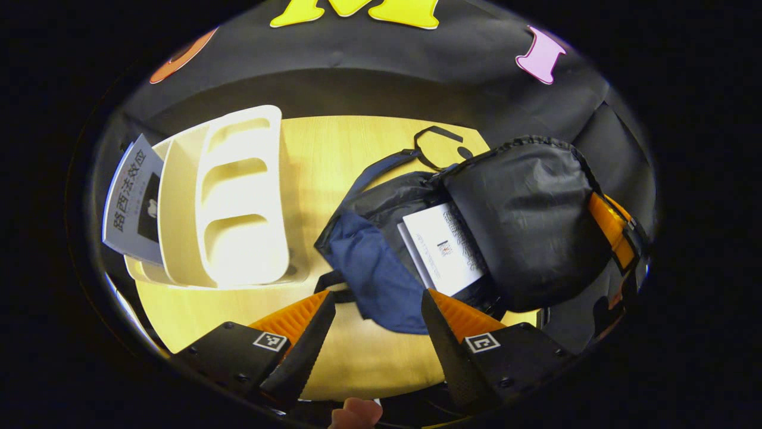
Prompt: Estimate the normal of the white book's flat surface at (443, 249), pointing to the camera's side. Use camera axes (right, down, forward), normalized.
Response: [0.22, -0.37, -0.90]

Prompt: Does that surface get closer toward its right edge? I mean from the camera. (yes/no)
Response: No

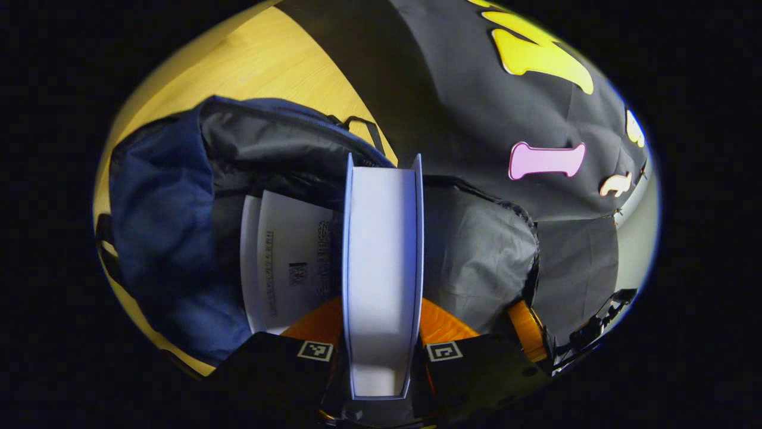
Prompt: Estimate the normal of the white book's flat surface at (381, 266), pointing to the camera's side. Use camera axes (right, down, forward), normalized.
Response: [0.03, -0.18, -0.98]

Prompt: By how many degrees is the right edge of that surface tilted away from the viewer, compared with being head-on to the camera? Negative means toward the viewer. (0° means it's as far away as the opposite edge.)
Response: 2

